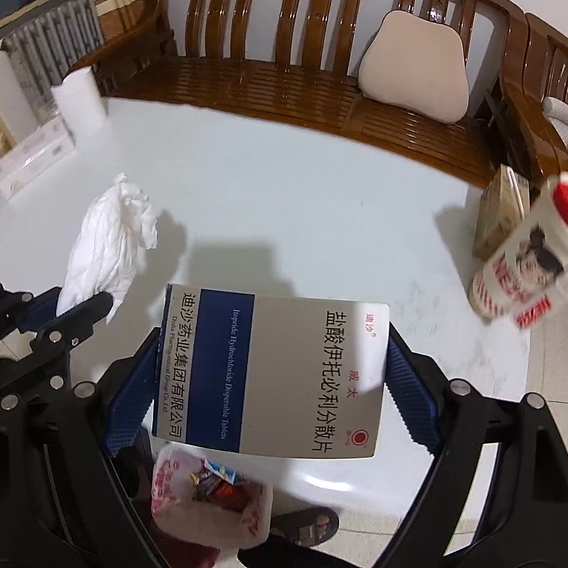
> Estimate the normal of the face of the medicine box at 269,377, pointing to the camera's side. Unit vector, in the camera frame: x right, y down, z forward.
[0.03, -0.20, -0.98]
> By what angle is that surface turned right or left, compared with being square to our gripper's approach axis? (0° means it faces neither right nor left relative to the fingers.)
0°
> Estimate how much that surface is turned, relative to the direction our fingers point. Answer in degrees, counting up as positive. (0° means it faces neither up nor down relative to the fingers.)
33
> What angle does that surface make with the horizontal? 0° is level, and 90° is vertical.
13°
